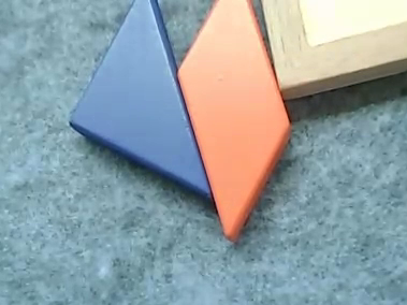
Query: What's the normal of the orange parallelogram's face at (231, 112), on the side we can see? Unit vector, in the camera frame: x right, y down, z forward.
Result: [-0.20, -0.27, -0.94]
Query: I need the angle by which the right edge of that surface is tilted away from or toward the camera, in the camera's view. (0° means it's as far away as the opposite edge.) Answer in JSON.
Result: {"direction": "toward", "degrees": 9}
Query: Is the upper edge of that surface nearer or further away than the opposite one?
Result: further away
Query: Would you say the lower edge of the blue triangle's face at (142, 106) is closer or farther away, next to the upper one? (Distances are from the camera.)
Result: closer
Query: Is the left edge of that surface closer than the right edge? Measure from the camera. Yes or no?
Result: no
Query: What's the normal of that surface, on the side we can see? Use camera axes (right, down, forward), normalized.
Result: [-0.21, -0.29, -0.94]
